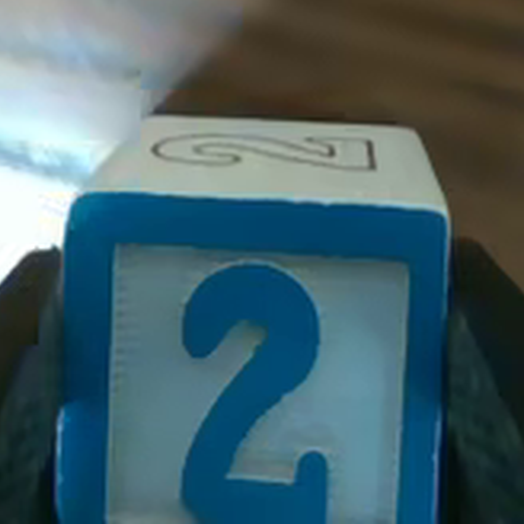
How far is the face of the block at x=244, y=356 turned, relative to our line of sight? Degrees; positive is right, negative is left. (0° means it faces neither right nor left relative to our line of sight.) -4
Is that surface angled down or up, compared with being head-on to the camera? down
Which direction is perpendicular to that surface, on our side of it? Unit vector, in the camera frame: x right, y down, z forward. [-0.04, 0.27, -0.96]
